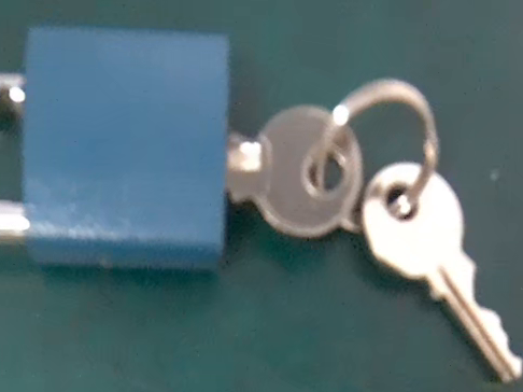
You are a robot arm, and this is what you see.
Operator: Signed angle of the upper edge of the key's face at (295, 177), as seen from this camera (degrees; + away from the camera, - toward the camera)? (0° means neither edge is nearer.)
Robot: 23
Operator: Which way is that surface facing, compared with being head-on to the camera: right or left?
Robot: Right.
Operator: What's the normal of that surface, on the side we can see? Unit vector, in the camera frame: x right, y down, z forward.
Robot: x=0.12, y=-0.36, z=-0.92
